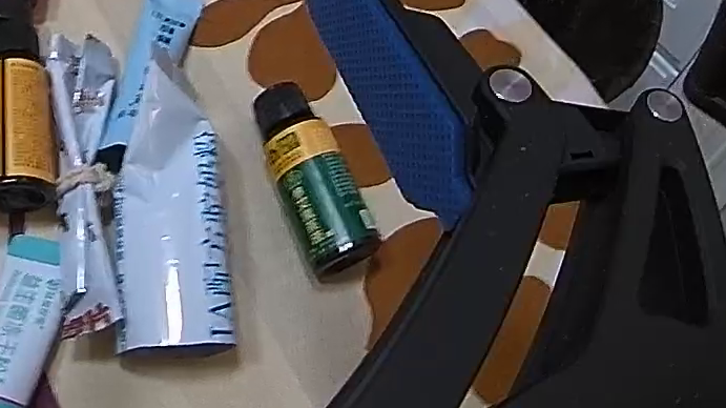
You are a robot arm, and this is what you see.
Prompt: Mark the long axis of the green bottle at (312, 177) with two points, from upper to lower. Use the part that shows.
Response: (273, 85) and (350, 269)

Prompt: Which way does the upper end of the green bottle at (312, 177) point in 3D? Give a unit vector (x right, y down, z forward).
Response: [-0.42, -0.85, 0.31]

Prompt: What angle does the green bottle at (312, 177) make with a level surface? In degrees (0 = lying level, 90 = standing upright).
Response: 3 deg.

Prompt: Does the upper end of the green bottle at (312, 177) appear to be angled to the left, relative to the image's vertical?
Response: Yes.

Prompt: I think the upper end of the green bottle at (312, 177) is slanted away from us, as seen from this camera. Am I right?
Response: Yes.

